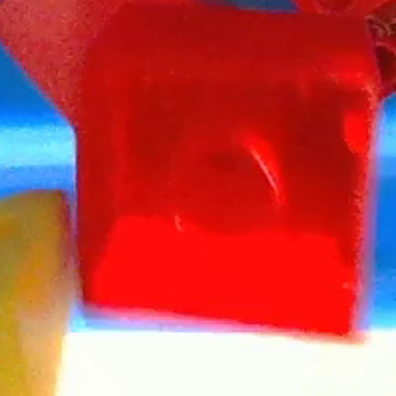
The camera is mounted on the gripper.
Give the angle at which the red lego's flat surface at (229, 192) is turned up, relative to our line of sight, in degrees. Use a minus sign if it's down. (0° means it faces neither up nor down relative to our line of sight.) -22
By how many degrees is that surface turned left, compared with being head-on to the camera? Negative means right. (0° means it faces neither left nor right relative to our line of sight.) 6
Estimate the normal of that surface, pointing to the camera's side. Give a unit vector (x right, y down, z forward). [-0.13, 0.38, -0.92]
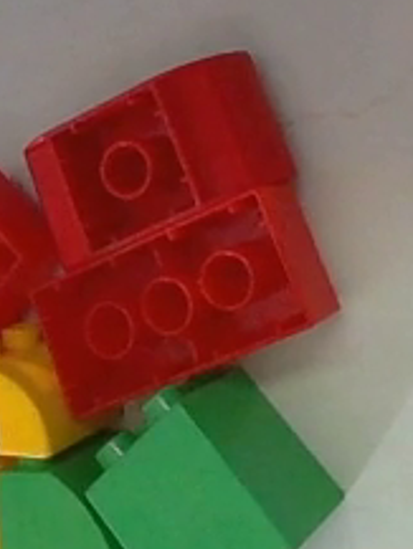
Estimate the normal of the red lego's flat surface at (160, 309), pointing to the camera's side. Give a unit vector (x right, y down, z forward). [-0.43, 0.09, -0.90]
